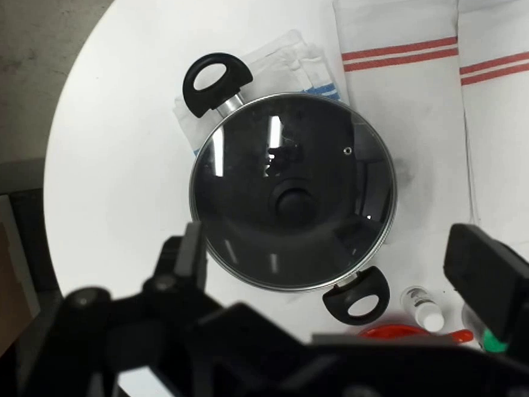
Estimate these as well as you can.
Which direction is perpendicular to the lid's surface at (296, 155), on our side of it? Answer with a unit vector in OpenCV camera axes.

x=-0.17, y=0.28, z=-0.95

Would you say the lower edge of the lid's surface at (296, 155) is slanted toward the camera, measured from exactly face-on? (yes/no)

No

